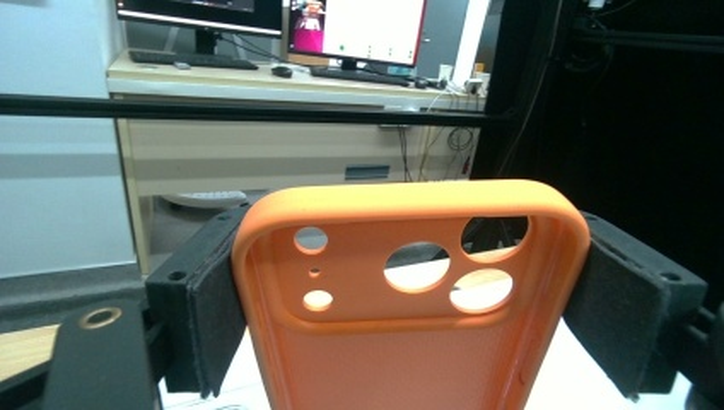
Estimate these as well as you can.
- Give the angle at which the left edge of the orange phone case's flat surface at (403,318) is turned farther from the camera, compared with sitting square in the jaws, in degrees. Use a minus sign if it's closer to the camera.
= -2
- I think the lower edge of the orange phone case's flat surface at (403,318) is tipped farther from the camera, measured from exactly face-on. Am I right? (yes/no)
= Yes.
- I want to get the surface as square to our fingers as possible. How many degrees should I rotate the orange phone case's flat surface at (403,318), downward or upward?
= Turn it 10 degrees upward.
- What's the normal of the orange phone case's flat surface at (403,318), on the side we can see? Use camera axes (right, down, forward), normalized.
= x=0.03, y=0.47, z=-0.88
